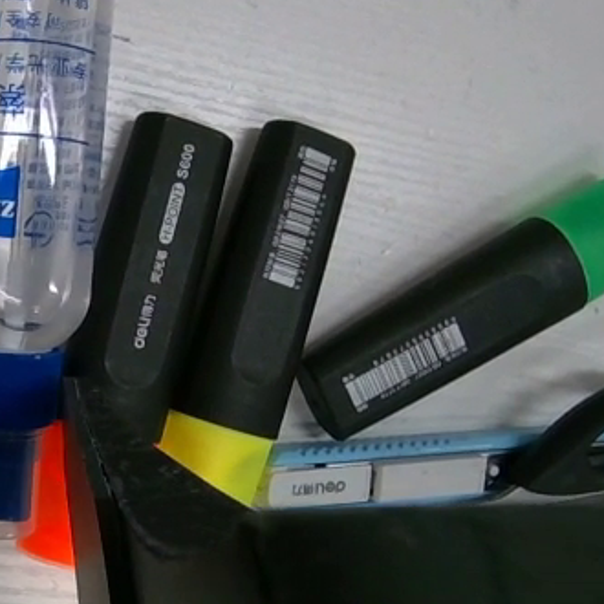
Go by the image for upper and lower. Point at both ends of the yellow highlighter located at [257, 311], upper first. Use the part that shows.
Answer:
[308, 124] and [208, 491]
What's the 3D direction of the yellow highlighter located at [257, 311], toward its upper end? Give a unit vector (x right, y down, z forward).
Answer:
[0.24, -0.96, 0.12]
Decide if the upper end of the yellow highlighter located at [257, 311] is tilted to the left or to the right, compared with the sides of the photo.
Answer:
Right.
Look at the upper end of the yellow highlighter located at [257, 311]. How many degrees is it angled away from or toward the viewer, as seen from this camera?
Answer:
6° away.
